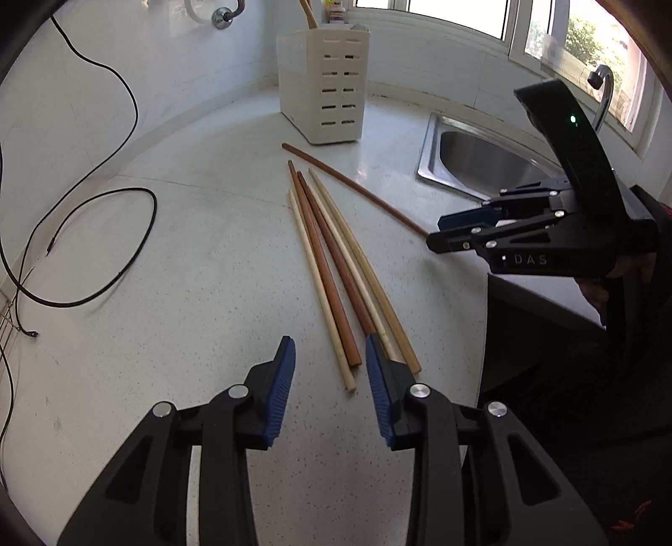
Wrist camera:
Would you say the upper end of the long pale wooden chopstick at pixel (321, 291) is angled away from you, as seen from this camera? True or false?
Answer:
True
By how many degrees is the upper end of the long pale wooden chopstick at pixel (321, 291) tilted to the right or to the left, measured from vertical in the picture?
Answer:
Left by 17°
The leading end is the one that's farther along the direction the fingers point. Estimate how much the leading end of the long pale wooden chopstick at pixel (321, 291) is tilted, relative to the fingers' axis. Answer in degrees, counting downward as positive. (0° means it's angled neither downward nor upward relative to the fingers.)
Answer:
-40
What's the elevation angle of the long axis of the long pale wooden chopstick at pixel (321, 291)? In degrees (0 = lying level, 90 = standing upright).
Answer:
0°
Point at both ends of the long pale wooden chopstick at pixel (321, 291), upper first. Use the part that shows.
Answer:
(290, 191) and (352, 391)
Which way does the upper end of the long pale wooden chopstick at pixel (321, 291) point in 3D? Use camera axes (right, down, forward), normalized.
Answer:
x=-0.28, y=-0.77, z=0.57
